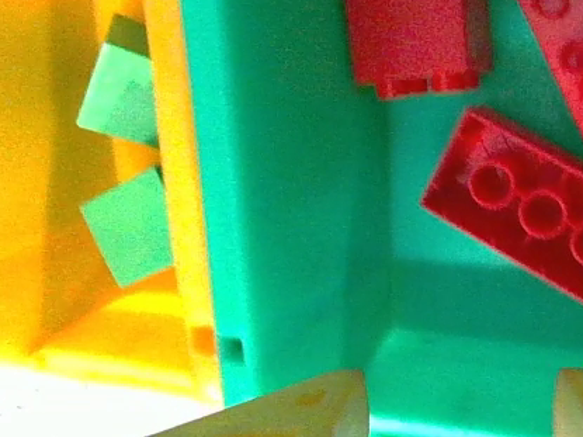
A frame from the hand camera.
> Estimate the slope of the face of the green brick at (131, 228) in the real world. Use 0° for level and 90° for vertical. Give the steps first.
Normal (right, down, forward): [-0.52, 0.26, -0.81]
Up: [-0.54, 0.27, -0.79]
Result: 2 degrees.
